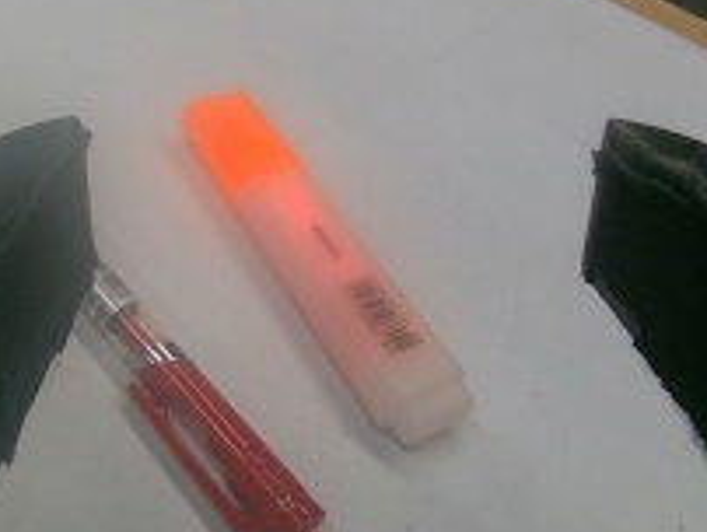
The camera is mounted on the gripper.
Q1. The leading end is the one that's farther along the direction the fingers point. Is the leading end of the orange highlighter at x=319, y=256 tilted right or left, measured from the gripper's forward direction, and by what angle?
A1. Left by 32 degrees.

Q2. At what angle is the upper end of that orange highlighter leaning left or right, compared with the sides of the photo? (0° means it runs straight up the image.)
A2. Left by 35 degrees.

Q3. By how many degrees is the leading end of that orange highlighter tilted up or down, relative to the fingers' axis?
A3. Up by 29 degrees.

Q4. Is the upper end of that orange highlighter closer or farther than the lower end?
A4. Farther.

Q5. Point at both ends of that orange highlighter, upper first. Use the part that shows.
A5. x=205, y=92 and x=442, y=433

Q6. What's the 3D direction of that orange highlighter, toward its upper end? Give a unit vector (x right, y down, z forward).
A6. x=-0.53, y=-0.73, z=0.44

